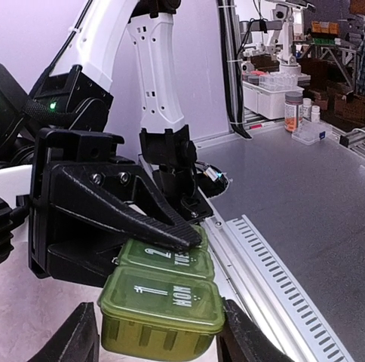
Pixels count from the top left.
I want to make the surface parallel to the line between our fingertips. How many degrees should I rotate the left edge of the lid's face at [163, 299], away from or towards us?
Turn it 12° away from us.

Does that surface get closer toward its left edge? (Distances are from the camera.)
Yes.

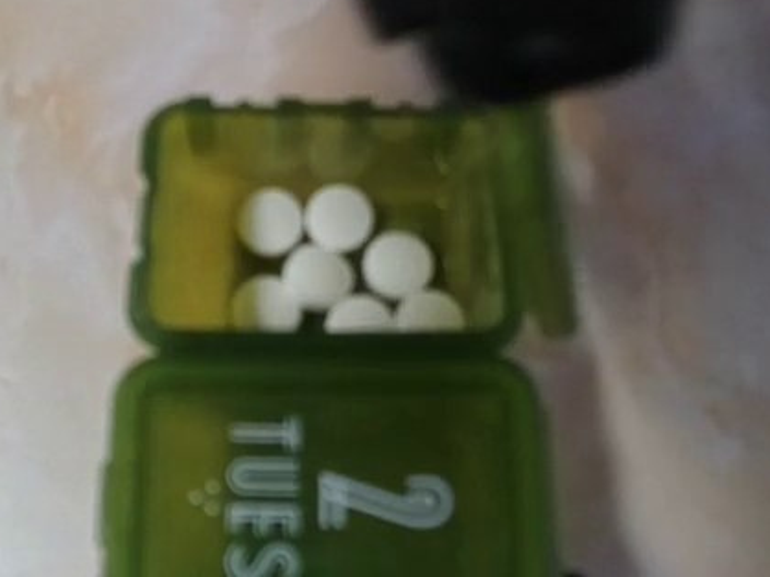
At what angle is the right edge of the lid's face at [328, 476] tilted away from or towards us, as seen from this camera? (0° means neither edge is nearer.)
1° away from us.

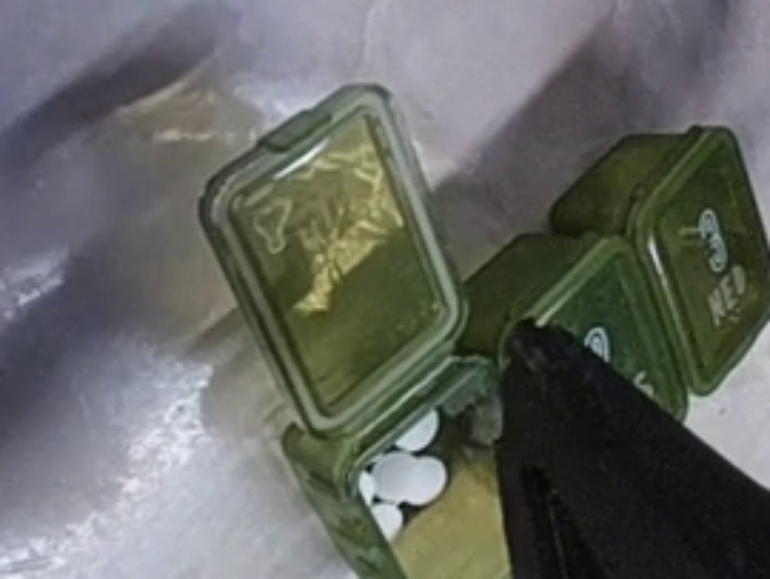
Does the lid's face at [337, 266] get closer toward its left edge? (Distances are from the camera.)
Yes.

